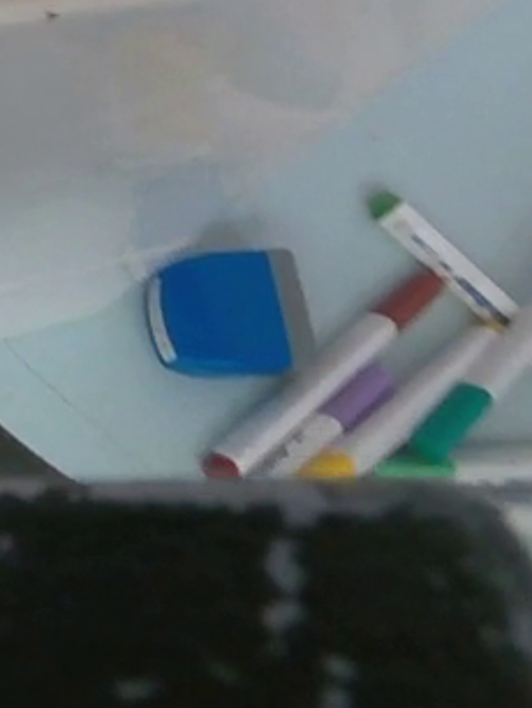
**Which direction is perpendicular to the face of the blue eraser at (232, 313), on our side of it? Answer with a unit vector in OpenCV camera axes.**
x=0.42, y=-0.20, z=-0.88

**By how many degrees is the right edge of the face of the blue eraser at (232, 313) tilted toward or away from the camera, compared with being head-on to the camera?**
away by 24 degrees

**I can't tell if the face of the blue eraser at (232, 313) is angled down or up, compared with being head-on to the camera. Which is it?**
up

